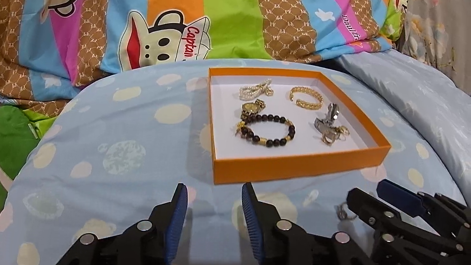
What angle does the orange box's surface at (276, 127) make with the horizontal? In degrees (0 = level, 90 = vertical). 0 degrees
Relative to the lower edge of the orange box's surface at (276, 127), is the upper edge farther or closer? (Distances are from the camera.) farther
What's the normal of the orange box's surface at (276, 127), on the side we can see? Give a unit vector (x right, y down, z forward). [0.05, -0.77, -0.64]
